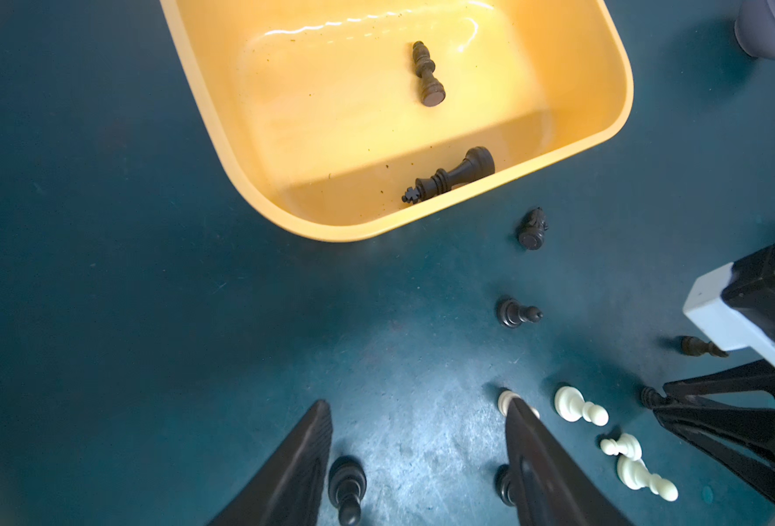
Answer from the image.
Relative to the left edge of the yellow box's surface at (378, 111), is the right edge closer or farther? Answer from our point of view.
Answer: farther
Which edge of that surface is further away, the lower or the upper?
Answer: upper
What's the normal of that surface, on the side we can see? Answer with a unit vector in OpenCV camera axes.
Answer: x=0.16, y=-0.13, z=-0.98
